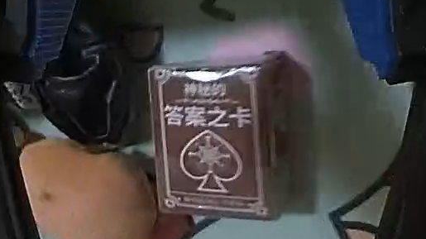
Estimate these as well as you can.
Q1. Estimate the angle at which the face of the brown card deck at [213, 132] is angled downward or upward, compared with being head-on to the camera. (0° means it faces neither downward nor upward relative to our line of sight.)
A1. down by 17°

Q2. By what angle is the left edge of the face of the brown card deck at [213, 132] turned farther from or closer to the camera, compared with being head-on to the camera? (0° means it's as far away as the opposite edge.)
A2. farther by 25°

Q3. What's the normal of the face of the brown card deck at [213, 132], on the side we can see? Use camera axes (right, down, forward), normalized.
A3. [-0.40, 0.24, -0.88]

